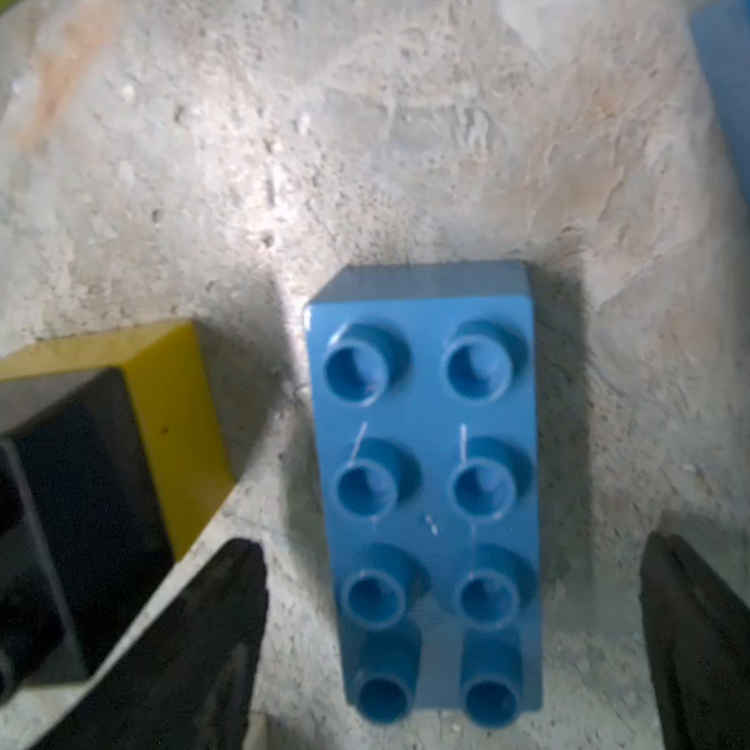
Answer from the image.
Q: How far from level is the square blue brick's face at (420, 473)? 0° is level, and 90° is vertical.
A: 3 degrees
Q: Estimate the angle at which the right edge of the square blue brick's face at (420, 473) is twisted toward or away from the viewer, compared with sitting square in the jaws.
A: toward by 1 degree
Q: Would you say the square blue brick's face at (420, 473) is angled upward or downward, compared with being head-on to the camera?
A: down
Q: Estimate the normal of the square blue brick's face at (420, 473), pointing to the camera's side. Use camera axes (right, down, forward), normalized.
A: x=-0.14, y=0.42, z=-0.90
